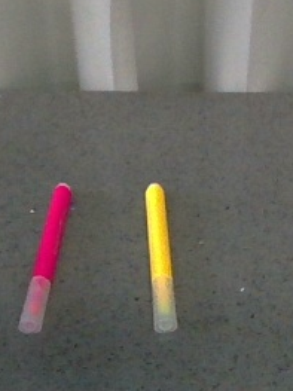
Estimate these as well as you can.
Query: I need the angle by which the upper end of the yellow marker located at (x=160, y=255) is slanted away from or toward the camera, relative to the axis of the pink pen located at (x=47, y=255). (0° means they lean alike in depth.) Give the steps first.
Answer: Ends: upper (x=154, y=183); lower (x=166, y=332)
Axis, lower to upper (right, down, forward): [-0.05, -0.71, 0.70]
Other ends: upper (x=65, y=183); lower (x=28, y=333)
Other axis, lower to upper: [0.05, -0.69, 0.72]
Result: Toward by 2°
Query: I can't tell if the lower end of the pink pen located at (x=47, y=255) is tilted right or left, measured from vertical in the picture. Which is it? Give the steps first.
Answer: Ends: lower (x=28, y=333); upper (x=65, y=183)
Result: Left
